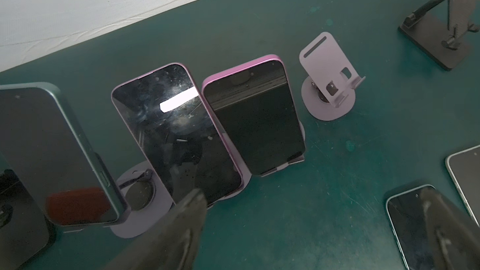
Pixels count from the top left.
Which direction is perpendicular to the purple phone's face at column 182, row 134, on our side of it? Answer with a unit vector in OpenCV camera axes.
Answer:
x=-0.04, y=0.36, z=-0.93
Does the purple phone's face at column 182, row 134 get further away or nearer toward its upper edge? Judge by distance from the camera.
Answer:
Nearer.
